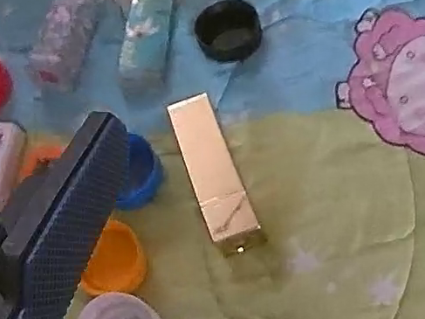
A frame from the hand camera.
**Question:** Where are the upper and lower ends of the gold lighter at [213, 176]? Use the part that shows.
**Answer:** [184, 99] and [244, 251]

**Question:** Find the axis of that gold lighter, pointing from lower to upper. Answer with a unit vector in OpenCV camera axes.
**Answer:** (-0.32, -0.84, 0.45)

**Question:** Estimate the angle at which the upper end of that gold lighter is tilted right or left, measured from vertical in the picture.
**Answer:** left by 22°

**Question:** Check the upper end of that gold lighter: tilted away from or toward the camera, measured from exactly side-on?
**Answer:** away

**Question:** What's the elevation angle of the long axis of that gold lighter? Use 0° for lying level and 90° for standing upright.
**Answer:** 3°

